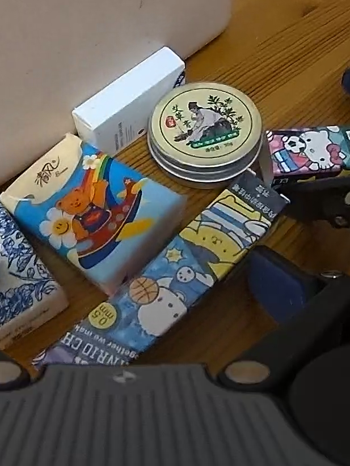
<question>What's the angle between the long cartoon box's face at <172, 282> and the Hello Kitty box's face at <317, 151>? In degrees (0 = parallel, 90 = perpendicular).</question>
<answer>2 deg</answer>
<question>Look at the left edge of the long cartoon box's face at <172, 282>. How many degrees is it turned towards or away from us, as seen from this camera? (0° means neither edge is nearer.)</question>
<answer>0 deg</answer>
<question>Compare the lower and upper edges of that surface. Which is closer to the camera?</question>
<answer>the lower edge</answer>
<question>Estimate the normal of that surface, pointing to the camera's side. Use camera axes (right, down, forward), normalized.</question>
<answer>(0.01, -0.44, -0.90)</answer>
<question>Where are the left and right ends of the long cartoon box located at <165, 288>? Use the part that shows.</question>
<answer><52, 380> and <272, 188></answer>
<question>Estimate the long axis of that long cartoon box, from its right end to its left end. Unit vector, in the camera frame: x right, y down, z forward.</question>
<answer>(-0.72, 0.62, -0.31)</answer>
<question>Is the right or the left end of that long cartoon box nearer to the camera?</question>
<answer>the left end</answer>
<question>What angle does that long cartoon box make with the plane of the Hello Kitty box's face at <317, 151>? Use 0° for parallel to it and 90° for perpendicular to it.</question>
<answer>0 deg</answer>
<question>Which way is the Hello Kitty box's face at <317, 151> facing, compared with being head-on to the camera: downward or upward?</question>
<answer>upward</answer>
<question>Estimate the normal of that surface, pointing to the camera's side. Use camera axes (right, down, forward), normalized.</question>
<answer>(-0.02, -0.47, -0.88)</answer>
